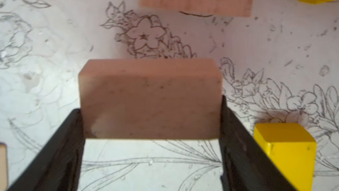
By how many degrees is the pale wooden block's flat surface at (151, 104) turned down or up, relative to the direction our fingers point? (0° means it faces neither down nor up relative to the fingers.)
17 deg up

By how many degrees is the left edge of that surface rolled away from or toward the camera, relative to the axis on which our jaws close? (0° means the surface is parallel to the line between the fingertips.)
1 deg away from the camera

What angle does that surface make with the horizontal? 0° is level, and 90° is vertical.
4 deg

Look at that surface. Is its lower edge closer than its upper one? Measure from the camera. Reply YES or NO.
NO

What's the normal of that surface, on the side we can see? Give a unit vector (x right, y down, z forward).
x=0.06, y=0.54, z=-0.84

